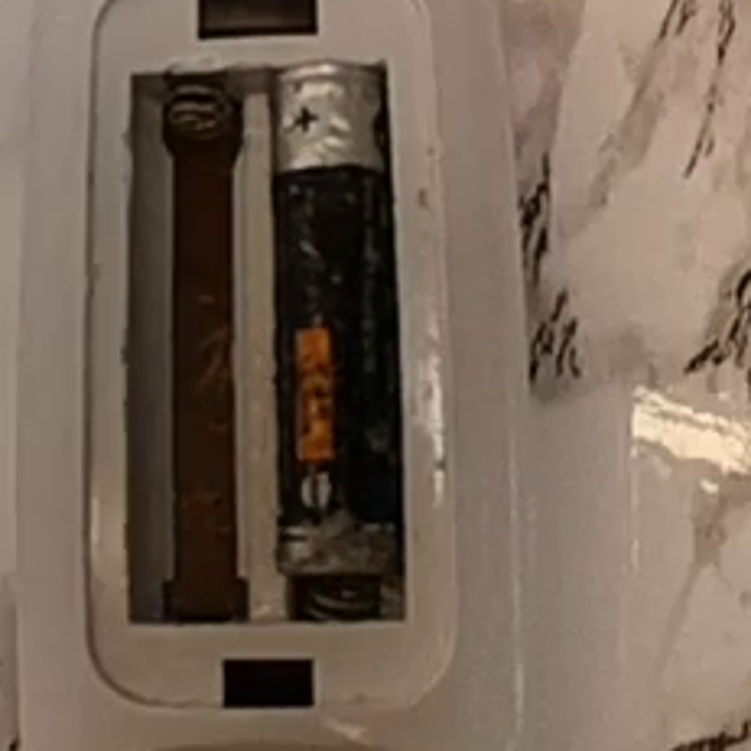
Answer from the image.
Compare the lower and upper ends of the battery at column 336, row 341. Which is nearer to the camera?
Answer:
The lower end
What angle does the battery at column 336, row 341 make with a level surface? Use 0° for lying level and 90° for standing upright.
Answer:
2°
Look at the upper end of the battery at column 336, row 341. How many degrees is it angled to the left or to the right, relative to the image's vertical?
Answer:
To the left by 1°
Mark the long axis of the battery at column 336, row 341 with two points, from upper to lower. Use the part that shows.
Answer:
column 332, row 63 and column 337, row 619
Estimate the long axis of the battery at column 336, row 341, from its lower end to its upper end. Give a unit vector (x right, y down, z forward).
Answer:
[-0.01, -0.99, 0.13]
